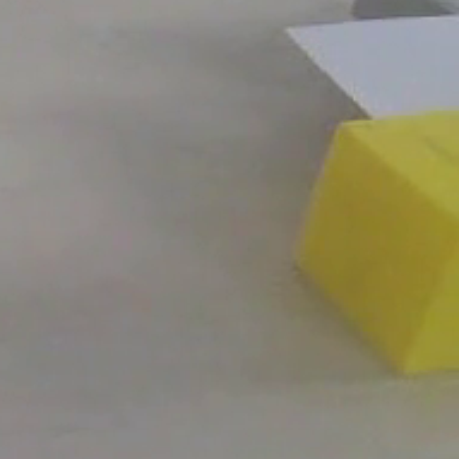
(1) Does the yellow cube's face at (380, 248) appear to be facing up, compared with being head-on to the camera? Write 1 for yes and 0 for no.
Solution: 0
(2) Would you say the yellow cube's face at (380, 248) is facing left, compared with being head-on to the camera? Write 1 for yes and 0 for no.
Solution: 1
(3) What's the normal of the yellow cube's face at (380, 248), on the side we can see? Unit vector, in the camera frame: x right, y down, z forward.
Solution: x=-0.84, y=0.15, z=-0.52
